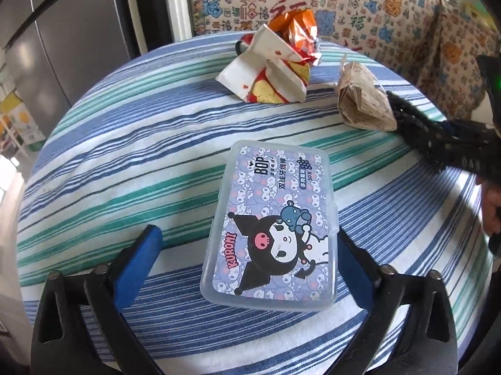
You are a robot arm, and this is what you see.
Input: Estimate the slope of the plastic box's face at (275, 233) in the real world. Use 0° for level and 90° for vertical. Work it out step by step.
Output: Normal (right, down, forward): x=0.03, y=-0.51, z=-0.86
Up: x=0.03, y=-0.51, z=-0.86
Result: 0 deg
